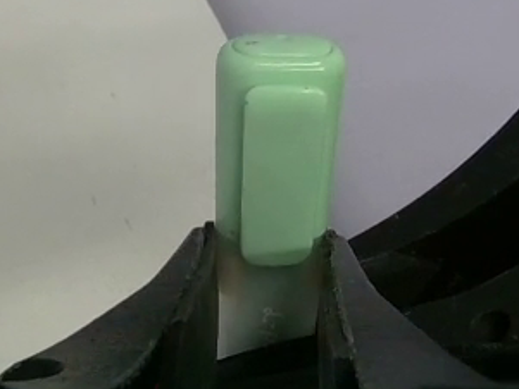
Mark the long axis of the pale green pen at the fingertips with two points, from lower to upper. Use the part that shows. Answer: (263, 359) and (285, 34)
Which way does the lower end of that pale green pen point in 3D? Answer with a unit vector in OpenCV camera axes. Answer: [-0.04, 0.82, 0.58]
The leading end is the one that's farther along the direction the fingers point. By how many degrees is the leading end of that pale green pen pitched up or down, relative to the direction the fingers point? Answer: 72 degrees up
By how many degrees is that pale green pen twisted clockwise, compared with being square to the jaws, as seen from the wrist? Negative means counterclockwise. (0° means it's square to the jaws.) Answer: 4
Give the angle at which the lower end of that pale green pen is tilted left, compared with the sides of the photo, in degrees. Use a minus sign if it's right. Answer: 4
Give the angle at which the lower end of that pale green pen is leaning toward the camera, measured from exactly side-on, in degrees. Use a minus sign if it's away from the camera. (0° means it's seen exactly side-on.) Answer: -38
